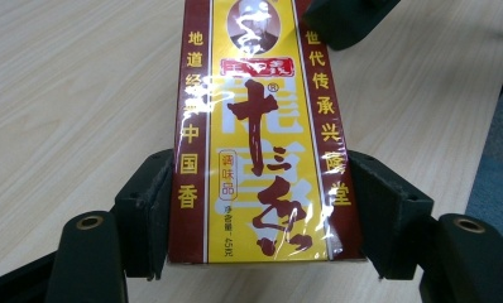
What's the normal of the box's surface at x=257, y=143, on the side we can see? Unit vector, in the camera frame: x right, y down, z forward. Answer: x=0.07, y=-0.39, z=-0.92
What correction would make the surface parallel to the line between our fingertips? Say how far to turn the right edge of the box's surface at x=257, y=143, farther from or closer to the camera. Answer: Turn it closer to the camera by 1°.
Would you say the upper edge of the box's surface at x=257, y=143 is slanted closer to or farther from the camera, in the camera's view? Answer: Farther.
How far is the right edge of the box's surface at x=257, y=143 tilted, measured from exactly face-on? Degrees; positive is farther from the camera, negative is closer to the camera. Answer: 6
